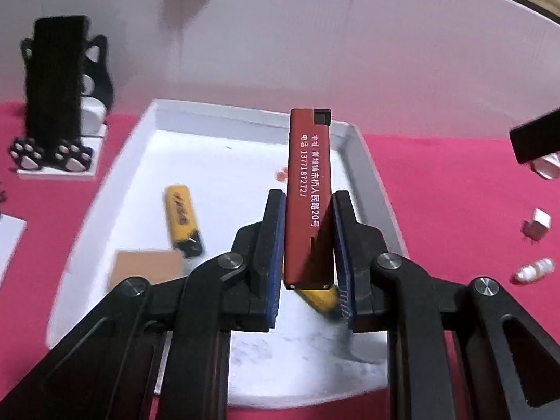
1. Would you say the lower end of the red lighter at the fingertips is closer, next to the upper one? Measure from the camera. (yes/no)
Yes.
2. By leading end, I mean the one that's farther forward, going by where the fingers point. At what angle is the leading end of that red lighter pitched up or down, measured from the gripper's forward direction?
36 degrees up.
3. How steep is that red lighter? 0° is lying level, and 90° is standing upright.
19 degrees.
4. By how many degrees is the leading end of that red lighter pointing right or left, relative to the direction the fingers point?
2 degrees right.
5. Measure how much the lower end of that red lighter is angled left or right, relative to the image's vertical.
1 degree left.
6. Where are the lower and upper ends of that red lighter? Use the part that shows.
x=307, y=288 and x=310, y=108
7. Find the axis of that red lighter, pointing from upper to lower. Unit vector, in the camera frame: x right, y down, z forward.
[-0.06, 0.92, -0.39]
